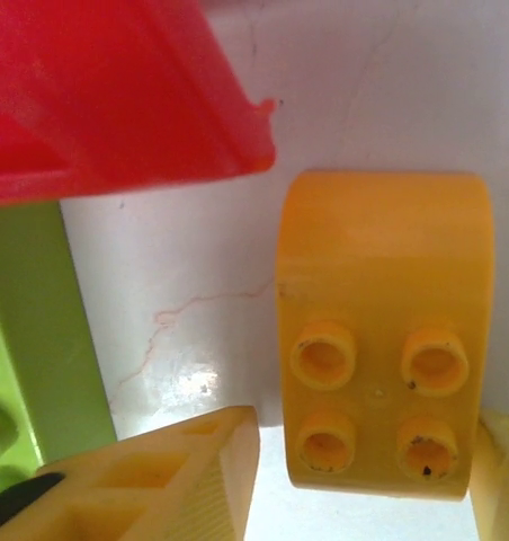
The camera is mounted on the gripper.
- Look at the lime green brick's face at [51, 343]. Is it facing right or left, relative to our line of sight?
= Right.
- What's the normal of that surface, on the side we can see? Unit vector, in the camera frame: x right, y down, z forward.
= (0.92, 0.05, -0.38)
